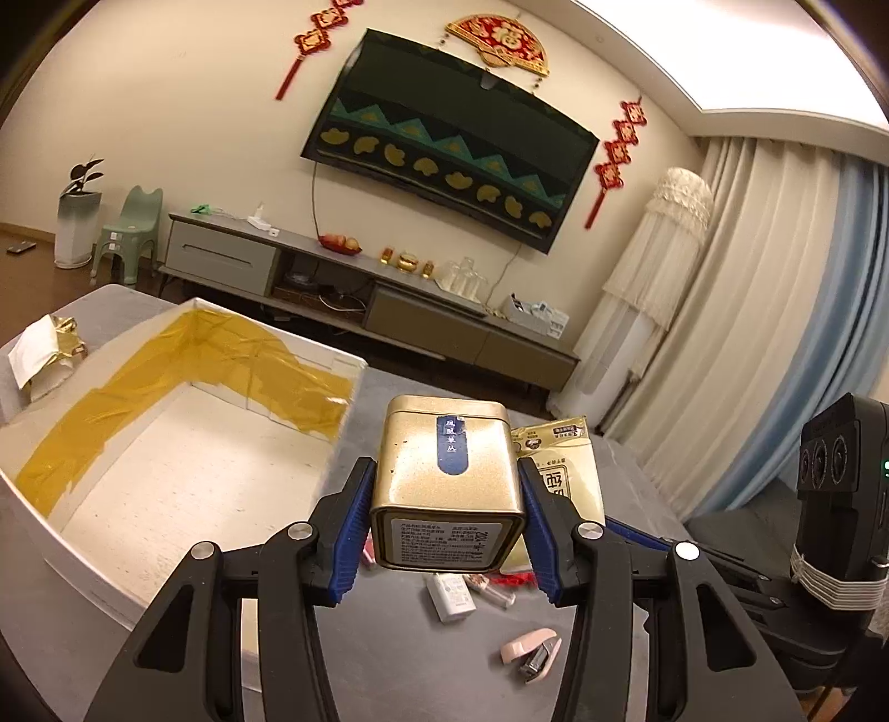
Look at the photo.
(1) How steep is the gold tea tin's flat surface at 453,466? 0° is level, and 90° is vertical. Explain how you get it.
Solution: Normal (right, down, forward): (0.08, -0.81, -0.59)
Up: (0.40, -0.85, -0.33)
Result: 24°
